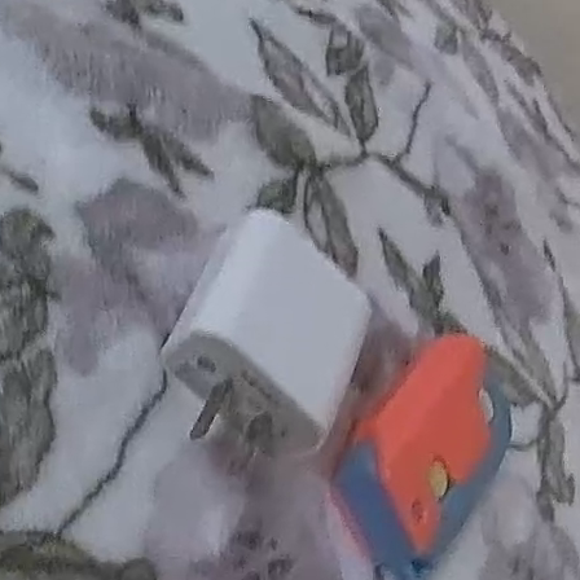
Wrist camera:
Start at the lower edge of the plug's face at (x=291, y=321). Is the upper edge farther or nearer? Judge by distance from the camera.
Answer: Farther
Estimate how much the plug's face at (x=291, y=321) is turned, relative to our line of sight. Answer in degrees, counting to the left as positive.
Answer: -38
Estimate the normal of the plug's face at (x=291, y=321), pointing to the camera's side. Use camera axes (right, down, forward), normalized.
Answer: (0.56, -0.41, -0.72)
